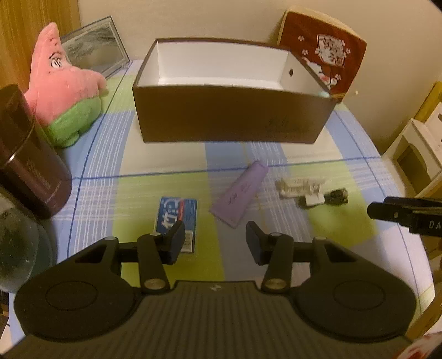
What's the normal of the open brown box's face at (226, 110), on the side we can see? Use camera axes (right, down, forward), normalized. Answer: (0.10, 0.85, -0.52)
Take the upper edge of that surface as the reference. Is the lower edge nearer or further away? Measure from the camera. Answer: Further away.
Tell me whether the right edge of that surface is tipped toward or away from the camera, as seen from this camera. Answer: Away.
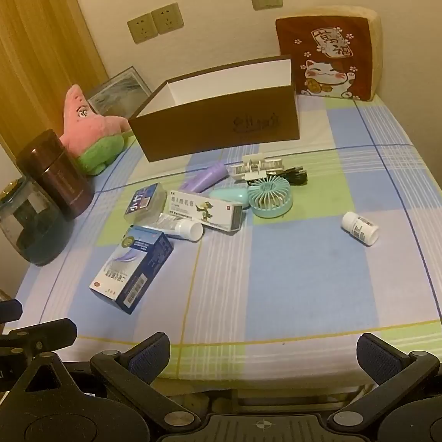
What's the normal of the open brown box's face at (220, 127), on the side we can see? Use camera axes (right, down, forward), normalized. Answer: (-0.16, 0.75, -0.64)
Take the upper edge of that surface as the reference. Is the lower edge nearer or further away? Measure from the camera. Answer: Further away.
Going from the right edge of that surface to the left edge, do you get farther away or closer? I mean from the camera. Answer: Farther away.
